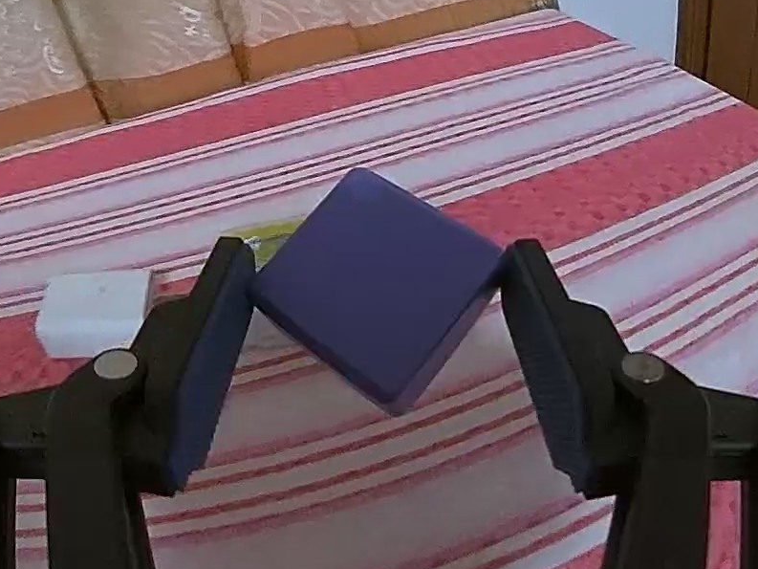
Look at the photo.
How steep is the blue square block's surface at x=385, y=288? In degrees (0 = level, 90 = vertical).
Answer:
22°
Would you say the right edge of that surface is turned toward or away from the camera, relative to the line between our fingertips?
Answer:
toward the camera
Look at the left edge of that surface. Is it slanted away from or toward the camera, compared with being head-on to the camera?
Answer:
away from the camera
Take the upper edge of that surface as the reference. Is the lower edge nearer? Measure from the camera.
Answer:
yes
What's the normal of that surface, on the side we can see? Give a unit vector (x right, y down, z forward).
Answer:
(-0.14, -0.39, -0.91)
